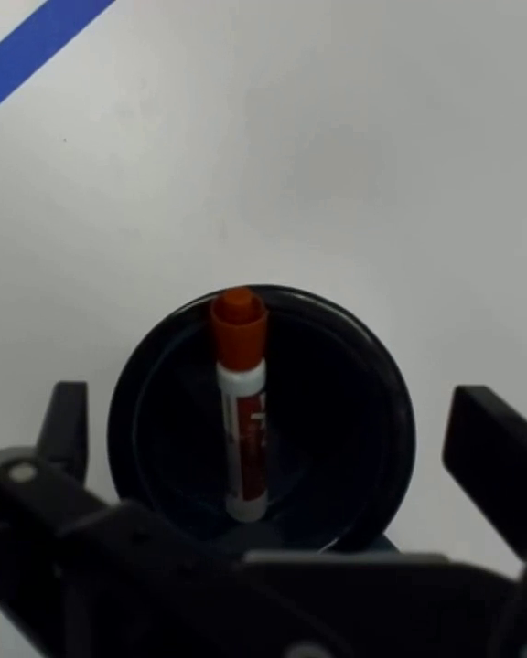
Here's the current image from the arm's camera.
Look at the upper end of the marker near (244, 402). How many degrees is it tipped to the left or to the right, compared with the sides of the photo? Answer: 4 degrees left
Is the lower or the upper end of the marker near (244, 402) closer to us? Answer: upper
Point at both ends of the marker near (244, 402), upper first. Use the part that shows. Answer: (236, 287) and (252, 522)
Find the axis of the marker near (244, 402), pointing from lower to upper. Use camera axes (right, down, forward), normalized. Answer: x=-0.03, y=-0.76, z=-0.65
